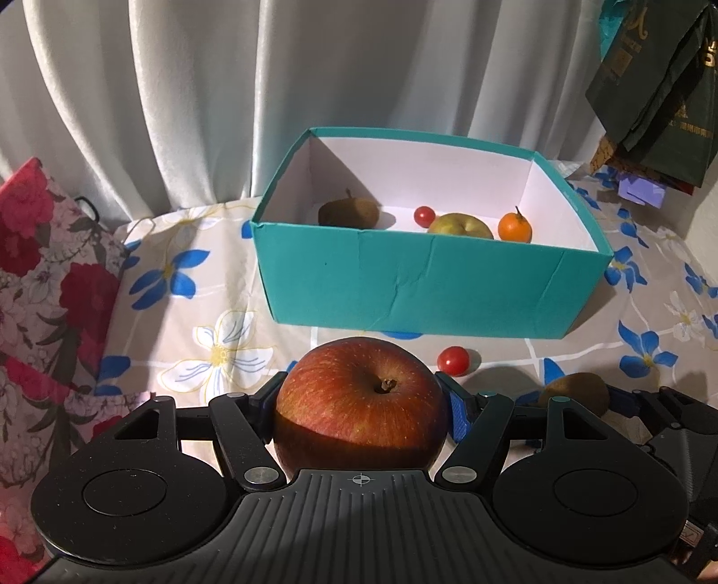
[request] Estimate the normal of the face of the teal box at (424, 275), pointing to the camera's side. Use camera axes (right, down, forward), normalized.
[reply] [-0.07, 0.73, -0.68]
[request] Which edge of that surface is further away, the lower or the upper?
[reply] The lower edge.
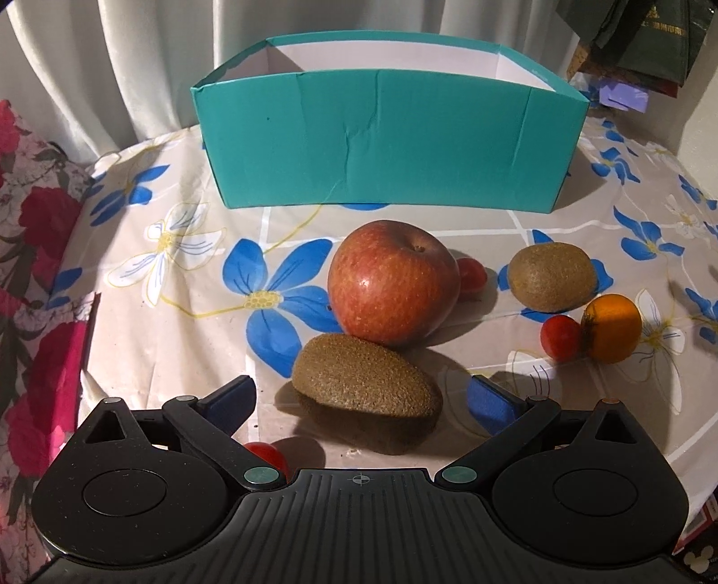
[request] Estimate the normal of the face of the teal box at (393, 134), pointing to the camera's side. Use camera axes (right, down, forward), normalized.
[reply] [-0.01, 0.80, -0.60]
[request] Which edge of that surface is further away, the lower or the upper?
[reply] The lower edge.
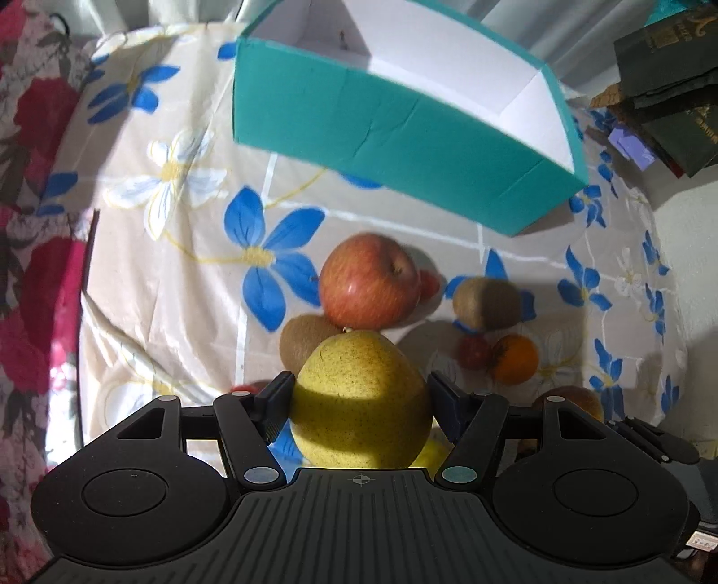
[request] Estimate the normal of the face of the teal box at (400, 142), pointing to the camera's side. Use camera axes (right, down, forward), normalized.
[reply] [-0.17, 0.93, -0.33]
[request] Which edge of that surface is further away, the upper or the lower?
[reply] The lower edge.
